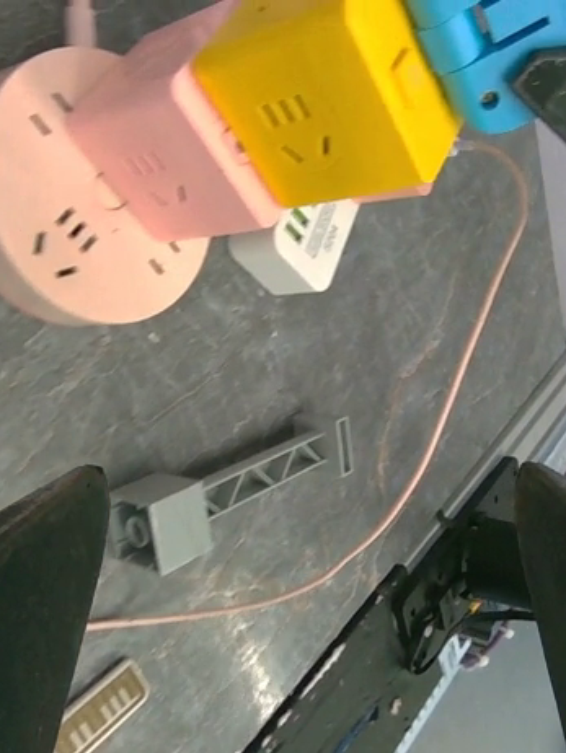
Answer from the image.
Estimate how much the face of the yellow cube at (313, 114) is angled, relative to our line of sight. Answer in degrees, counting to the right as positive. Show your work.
Normal (right, down, forward): (-0.44, 0.73, -0.53)
Result: -29
